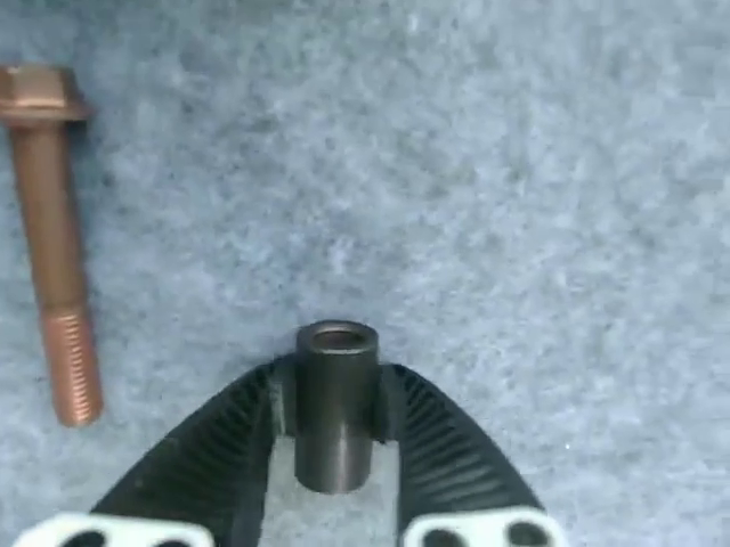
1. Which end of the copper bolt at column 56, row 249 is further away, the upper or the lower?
Lower.
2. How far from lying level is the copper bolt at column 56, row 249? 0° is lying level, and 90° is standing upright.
3 degrees.
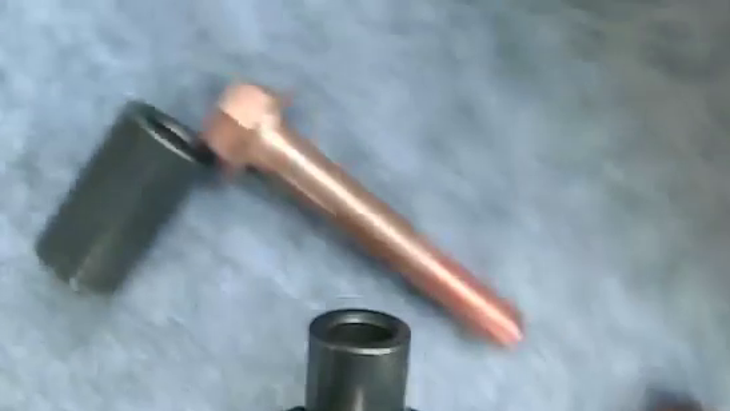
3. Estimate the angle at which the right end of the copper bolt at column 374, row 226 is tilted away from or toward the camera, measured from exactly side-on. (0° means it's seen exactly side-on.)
3 degrees away.
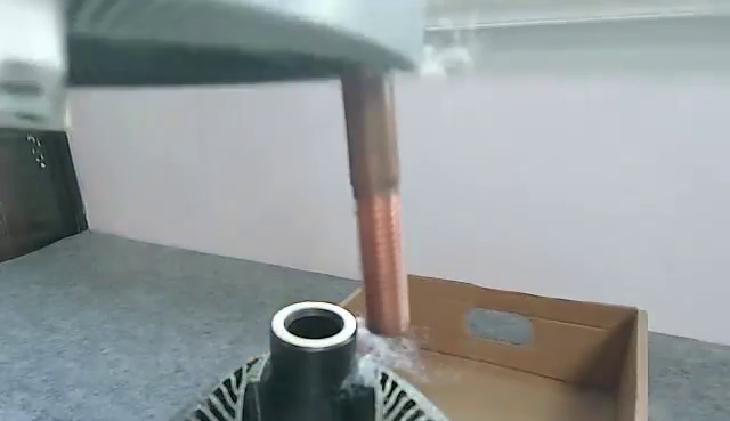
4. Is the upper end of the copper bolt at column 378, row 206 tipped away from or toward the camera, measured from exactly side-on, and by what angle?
5 degrees toward.
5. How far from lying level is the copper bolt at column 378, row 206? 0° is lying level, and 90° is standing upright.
79 degrees.
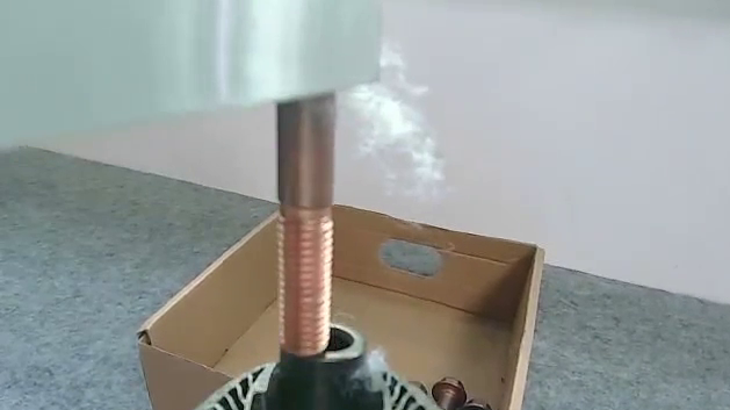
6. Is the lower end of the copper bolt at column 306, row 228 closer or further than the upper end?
Further.
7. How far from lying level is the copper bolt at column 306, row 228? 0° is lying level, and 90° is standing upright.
87 degrees.
